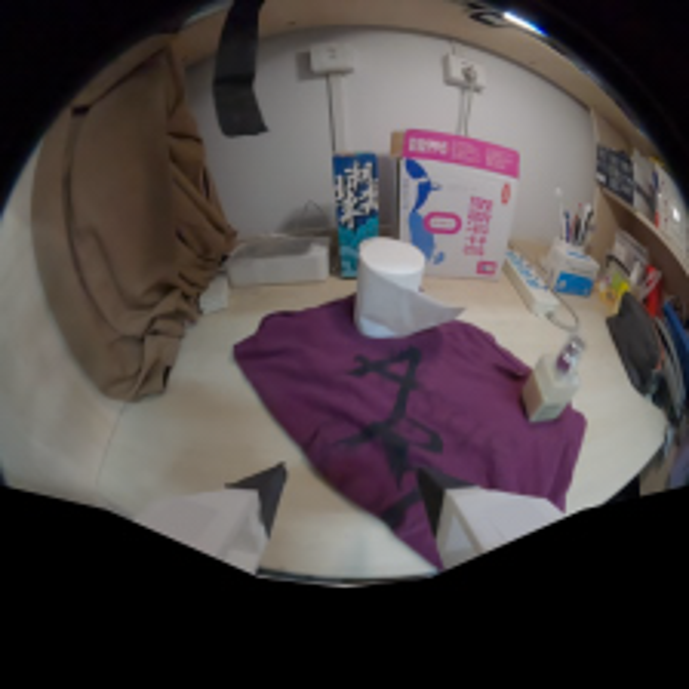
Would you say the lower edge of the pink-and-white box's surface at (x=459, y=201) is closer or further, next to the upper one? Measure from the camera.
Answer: Further
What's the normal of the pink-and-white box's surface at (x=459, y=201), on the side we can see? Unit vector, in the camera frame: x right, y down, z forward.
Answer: [-0.06, 0.71, -0.71]
